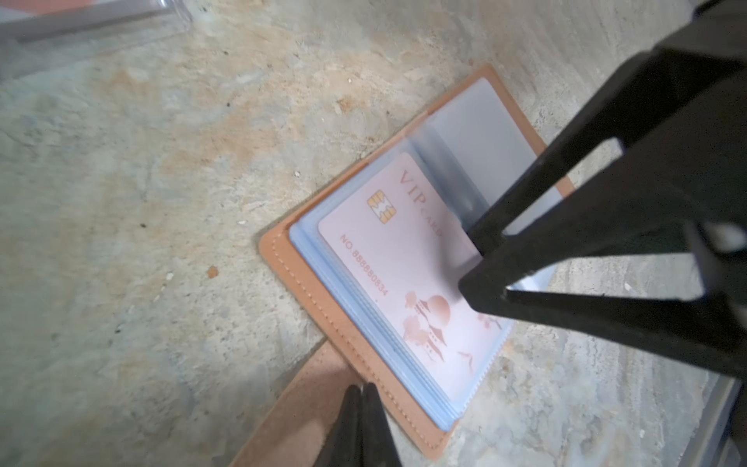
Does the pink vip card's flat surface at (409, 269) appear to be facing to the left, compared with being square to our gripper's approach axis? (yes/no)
No
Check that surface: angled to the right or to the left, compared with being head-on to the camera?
Right
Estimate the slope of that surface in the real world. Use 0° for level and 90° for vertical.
0°
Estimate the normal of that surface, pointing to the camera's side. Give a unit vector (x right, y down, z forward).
[0.40, -0.22, -0.89]
